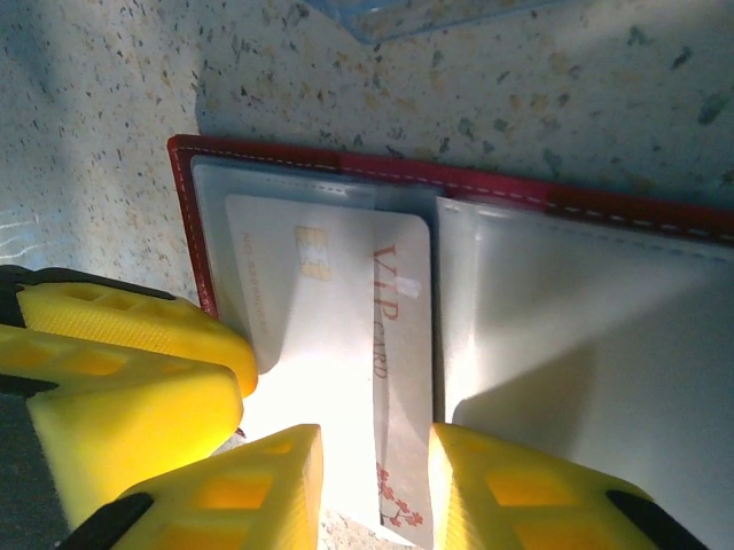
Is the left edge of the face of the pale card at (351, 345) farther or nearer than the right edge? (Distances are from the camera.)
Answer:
farther
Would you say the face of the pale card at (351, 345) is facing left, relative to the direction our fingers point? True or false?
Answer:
true
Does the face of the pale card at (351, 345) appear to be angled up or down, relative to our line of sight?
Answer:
down
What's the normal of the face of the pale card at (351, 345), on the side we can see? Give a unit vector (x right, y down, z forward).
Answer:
(-0.60, 0.35, -0.72)
